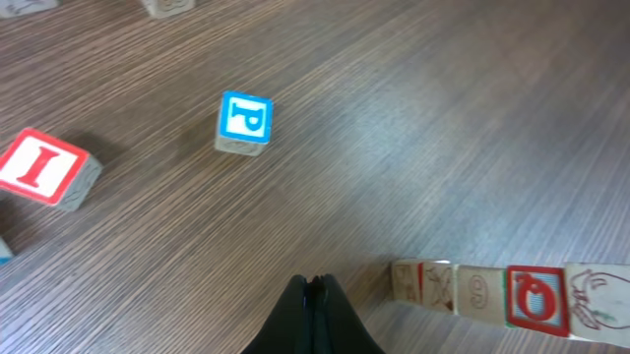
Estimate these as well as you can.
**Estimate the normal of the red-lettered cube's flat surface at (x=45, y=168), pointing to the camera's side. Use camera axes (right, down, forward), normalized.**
x=0.38, y=-0.19, z=-0.91

